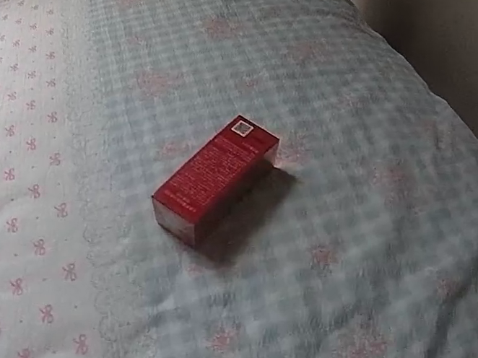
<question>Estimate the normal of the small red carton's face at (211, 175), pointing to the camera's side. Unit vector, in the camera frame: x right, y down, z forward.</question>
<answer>(0.06, -0.56, -0.83)</answer>
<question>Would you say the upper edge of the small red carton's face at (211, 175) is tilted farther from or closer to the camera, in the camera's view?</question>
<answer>farther</answer>
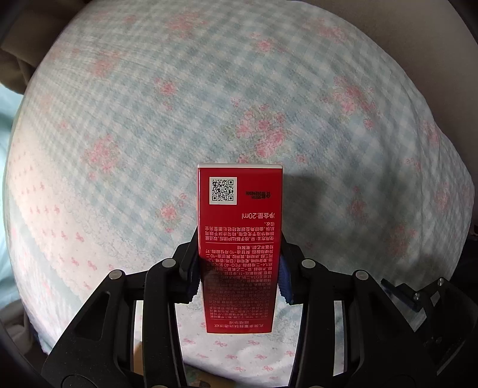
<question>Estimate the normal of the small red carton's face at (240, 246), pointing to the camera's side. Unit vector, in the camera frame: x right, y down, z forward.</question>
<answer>(-0.03, 0.02, -1.00)</answer>
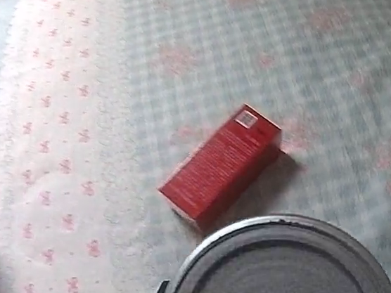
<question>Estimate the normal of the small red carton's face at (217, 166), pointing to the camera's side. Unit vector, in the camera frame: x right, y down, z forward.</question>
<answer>(-0.17, -0.46, -0.87)</answer>
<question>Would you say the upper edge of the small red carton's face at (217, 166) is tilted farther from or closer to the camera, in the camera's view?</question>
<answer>farther</answer>
